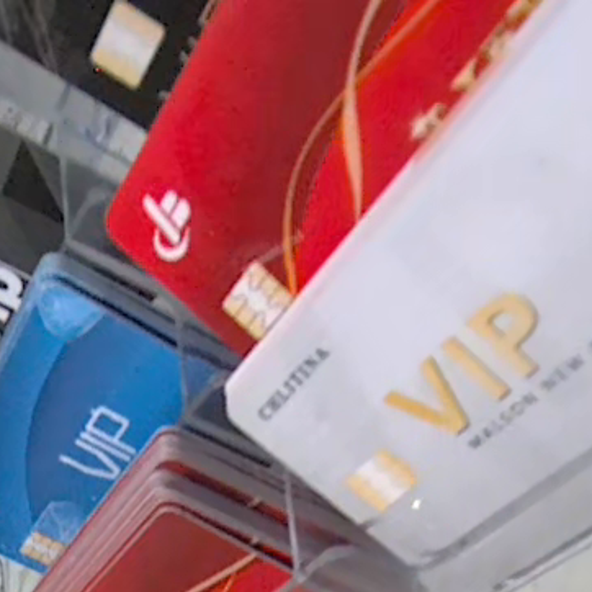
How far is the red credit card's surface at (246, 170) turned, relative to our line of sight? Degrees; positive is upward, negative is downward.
-37

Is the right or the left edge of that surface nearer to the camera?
the right edge

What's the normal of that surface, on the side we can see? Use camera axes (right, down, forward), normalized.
x=-0.30, y=0.62, z=-0.73

